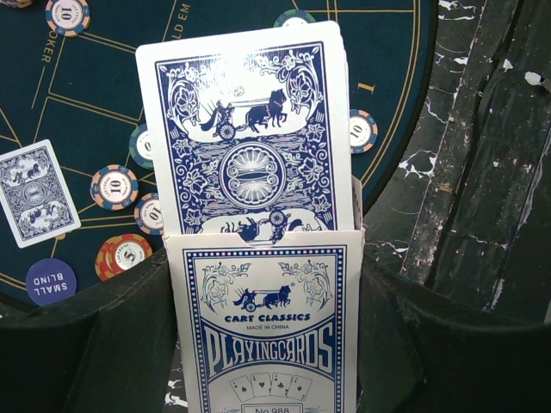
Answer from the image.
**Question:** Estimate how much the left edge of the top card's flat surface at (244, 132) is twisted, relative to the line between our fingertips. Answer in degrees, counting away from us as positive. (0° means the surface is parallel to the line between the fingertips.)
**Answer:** 2

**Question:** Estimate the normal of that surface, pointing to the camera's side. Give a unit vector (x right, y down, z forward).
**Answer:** x=-0.02, y=0.16, z=-0.99

